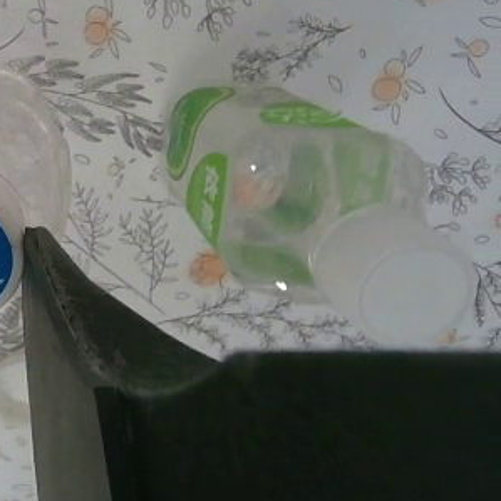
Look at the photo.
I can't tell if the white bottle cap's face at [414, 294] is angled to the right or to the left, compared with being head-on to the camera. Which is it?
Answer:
right
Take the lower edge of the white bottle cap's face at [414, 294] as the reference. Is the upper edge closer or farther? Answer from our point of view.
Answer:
closer
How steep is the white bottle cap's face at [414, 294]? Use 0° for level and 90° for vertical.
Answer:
1 deg
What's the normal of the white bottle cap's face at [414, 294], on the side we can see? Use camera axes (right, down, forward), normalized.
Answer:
(0.31, 0.41, -0.86)
